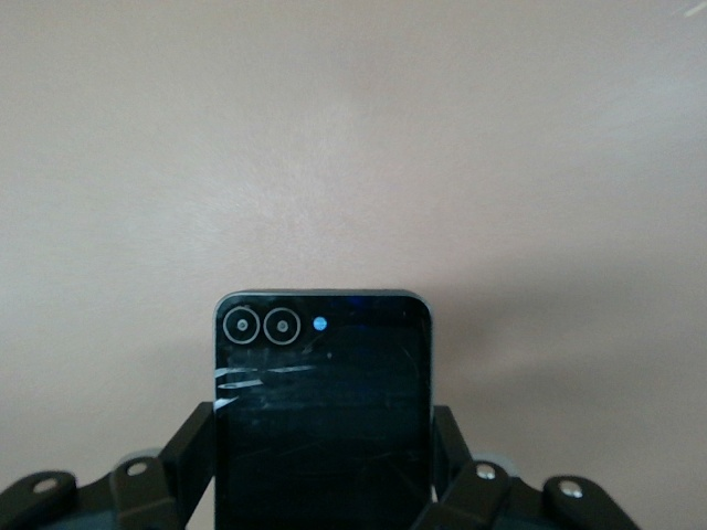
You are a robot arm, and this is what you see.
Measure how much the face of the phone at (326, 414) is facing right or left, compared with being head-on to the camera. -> Left by 3°.
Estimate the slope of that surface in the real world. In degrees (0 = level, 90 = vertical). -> 4°.
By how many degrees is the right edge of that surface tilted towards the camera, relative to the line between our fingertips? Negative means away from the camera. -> 0
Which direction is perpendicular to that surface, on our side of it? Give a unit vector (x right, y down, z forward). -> [0.00, -0.04, -1.00]
